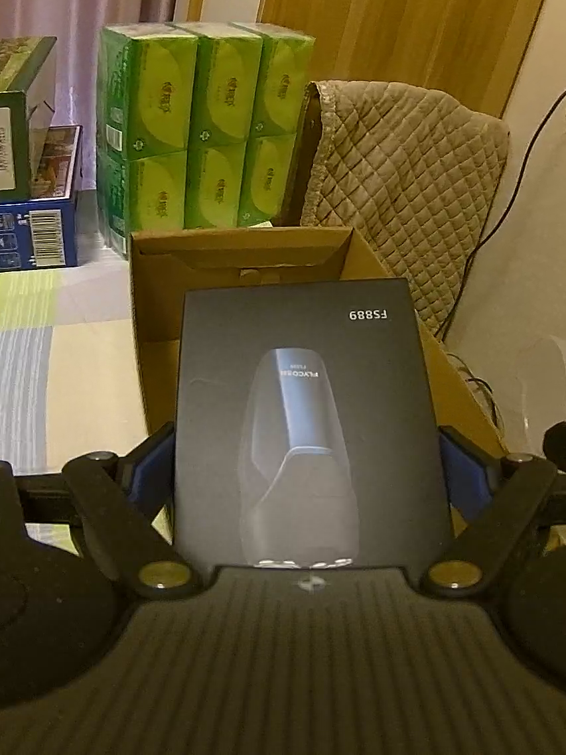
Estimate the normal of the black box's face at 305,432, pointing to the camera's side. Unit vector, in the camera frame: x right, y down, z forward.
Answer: x=-0.04, y=-0.46, z=-0.89
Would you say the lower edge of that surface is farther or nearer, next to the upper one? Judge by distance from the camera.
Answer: nearer
